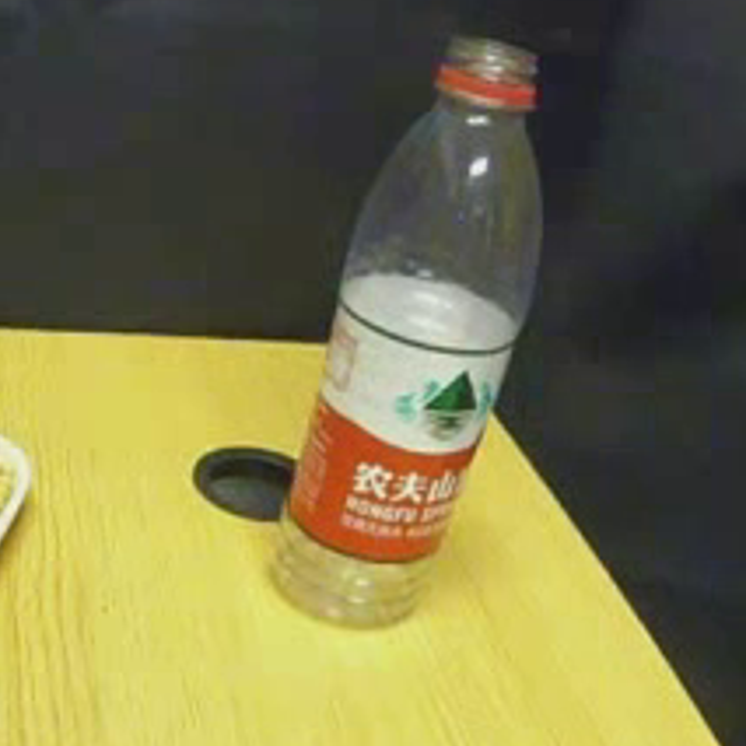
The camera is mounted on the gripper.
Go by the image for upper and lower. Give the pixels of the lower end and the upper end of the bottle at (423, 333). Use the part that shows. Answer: (331, 621) and (489, 40)
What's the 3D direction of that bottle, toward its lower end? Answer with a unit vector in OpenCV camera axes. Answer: (-0.24, 0.94, 0.25)
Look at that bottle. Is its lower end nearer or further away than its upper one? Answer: Further away.
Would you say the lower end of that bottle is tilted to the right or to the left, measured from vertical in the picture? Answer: To the left.
